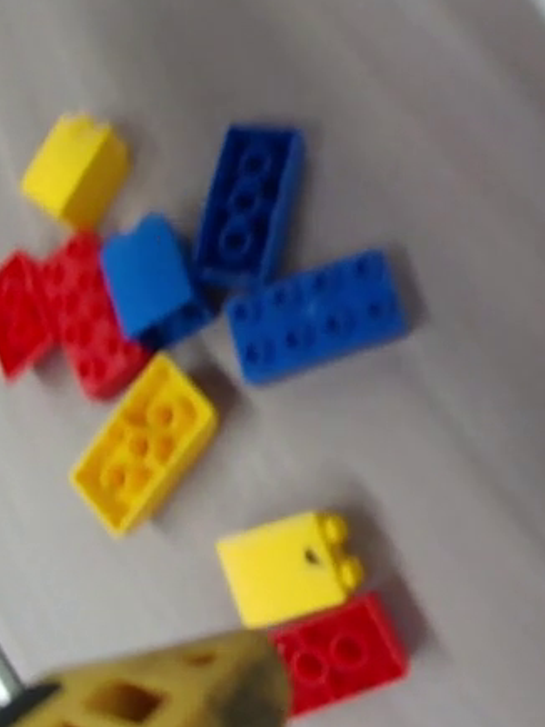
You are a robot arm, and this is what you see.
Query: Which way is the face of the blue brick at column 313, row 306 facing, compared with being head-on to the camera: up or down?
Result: Up.
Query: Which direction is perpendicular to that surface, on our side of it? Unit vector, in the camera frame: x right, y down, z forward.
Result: x=-0.20, y=-0.16, z=-0.97
